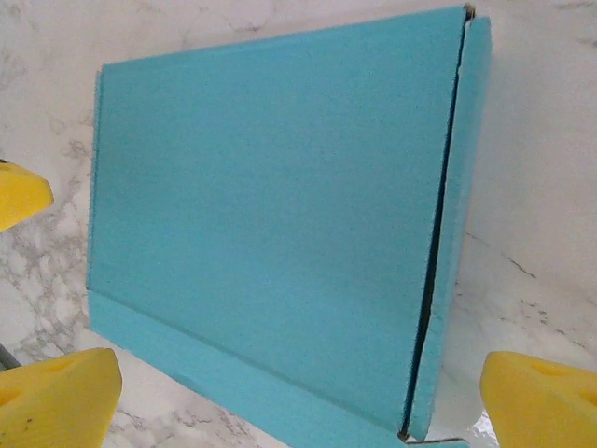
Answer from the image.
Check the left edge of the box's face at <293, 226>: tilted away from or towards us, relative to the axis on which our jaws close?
away
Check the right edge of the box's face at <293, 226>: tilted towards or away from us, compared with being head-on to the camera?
towards
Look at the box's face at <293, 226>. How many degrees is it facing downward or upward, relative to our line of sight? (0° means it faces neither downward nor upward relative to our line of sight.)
down by 2 deg
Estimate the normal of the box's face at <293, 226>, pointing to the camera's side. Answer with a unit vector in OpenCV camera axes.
(-0.55, 0.03, -0.83)
